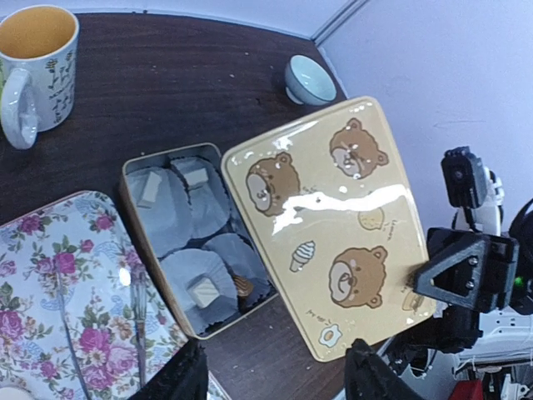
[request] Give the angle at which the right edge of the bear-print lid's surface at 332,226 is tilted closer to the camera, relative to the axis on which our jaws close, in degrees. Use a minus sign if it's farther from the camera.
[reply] -3
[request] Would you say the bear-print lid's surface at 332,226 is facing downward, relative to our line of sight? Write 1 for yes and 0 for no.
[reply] 1
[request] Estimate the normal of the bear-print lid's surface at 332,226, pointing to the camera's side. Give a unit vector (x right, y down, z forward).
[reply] x=0.01, y=0.17, z=-0.98
